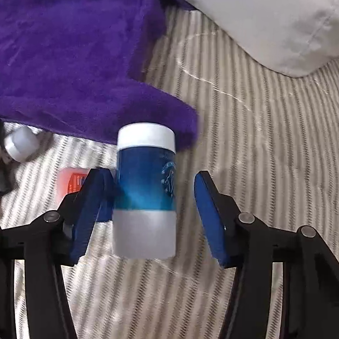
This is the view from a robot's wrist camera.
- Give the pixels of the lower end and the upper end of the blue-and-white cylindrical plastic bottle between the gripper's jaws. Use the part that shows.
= [143, 258] and [149, 123]
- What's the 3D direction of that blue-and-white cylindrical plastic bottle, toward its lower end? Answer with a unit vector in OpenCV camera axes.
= x=-0.01, y=0.99, z=-0.16
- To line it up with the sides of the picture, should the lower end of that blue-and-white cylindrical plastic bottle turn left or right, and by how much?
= turn it right by 2°
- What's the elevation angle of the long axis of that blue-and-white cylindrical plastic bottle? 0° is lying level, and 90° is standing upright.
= 7°
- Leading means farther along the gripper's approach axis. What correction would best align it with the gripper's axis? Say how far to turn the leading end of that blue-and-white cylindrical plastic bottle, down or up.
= turn it down by 53°
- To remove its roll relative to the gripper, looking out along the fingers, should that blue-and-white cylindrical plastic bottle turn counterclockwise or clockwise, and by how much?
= turn it counterclockwise by 3°
